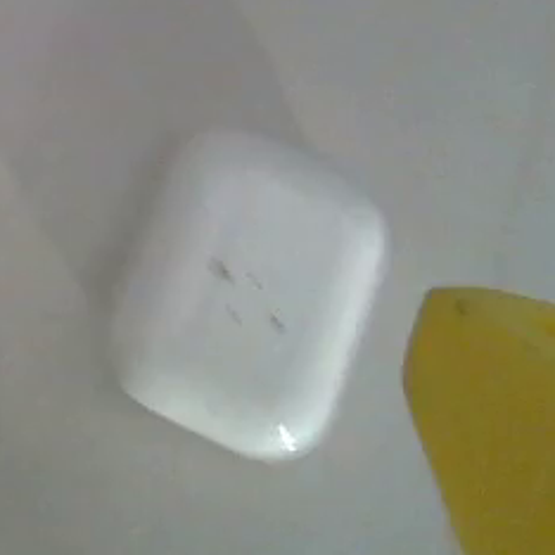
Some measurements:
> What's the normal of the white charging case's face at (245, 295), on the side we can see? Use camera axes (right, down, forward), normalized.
(0.18, -0.09, -0.98)
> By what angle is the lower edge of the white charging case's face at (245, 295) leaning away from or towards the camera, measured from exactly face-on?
Towards the camera by 4 degrees
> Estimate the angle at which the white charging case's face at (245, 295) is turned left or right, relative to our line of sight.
Right by 9 degrees
